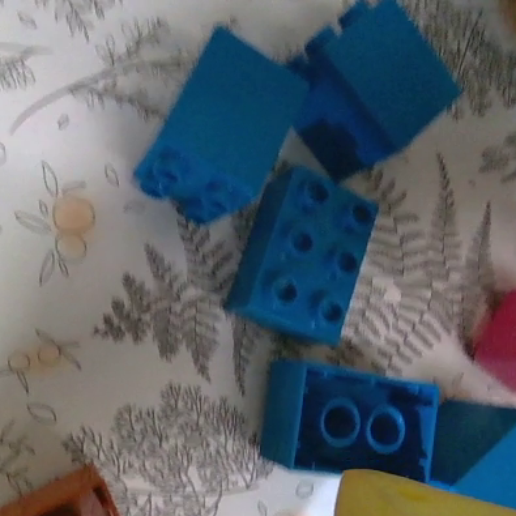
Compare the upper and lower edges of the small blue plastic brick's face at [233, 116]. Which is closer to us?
lower
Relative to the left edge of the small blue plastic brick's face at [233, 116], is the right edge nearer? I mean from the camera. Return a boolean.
false
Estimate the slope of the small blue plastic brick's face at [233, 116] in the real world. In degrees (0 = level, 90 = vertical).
0°
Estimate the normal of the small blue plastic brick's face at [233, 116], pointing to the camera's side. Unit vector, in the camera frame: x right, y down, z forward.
[0.44, -0.16, -0.88]
